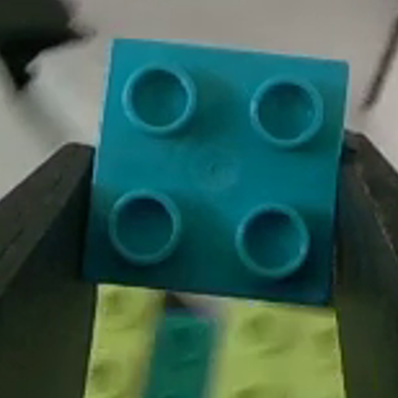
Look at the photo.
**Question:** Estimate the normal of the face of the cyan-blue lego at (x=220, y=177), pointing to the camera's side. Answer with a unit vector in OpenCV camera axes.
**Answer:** (0.04, -0.07, -1.00)

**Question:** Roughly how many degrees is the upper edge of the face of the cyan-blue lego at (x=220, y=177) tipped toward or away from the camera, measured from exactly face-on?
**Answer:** 5 deg away

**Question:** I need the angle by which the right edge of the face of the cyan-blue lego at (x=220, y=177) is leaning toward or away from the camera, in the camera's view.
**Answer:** 3 deg away

